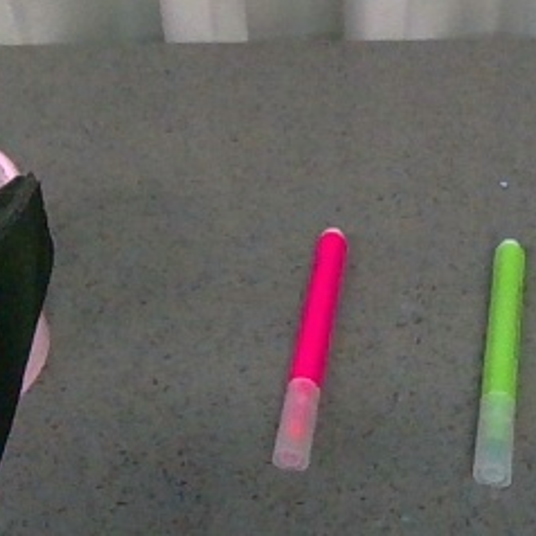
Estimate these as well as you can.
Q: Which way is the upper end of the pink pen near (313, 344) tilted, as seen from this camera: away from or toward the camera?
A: away from the camera
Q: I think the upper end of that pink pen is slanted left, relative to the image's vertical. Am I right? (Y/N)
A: N
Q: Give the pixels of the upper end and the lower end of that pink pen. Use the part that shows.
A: (335, 228) and (289, 470)
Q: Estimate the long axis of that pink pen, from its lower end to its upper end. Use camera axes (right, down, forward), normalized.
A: (0.20, -0.74, 0.64)
